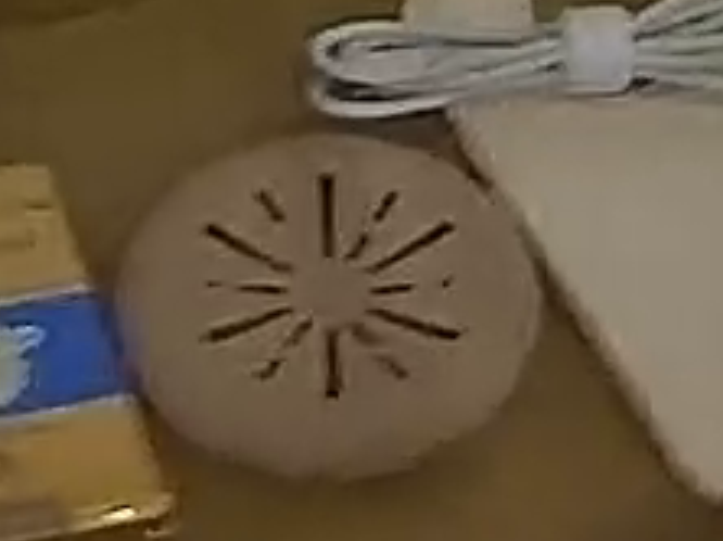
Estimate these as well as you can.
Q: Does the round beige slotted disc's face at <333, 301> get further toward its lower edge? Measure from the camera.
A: nope
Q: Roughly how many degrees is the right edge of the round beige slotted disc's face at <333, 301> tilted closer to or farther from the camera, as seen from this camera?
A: farther from the camera by 4°
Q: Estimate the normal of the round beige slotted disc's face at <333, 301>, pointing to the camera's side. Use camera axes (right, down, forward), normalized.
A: x=0.08, y=-0.45, z=-0.89
